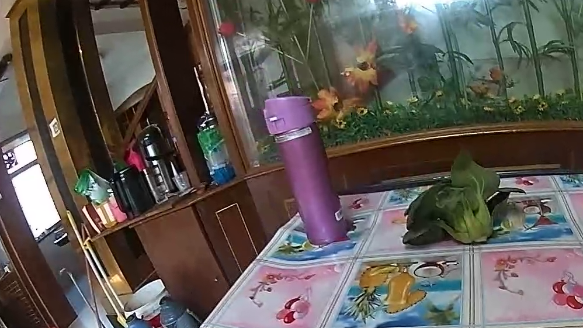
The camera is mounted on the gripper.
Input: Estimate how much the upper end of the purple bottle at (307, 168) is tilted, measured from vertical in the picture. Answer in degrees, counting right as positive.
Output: -17
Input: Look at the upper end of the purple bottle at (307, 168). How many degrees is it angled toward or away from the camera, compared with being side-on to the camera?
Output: toward by 12 degrees
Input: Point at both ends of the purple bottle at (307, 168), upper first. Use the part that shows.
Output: (285, 93) and (330, 243)
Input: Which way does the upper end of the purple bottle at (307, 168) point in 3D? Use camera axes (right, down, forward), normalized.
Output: (-0.30, -0.94, -0.17)
